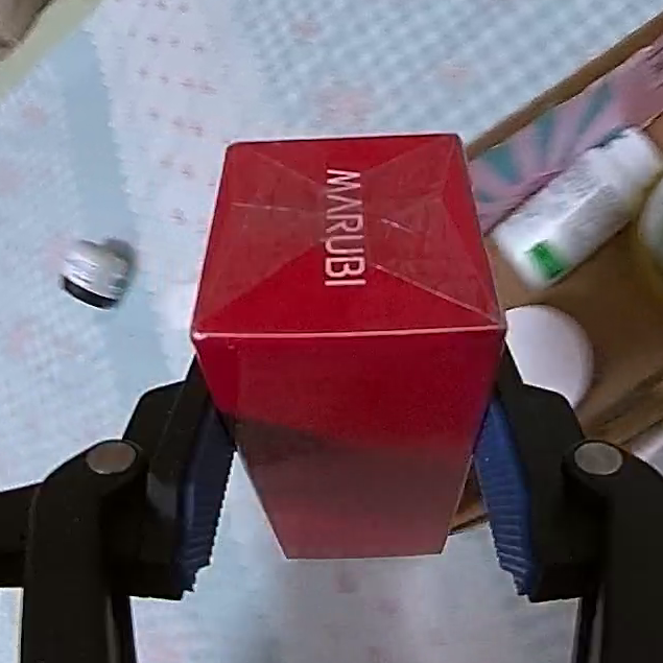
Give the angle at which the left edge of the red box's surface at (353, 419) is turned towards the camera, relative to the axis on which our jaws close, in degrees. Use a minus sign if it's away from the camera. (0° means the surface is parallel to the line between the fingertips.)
-2

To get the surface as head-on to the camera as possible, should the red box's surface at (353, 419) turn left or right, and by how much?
turn it 5° right

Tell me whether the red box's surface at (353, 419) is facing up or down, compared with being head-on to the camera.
down

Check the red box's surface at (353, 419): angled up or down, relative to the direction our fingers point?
down

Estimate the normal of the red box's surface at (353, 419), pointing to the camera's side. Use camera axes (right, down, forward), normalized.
[-0.06, 0.81, -0.58]

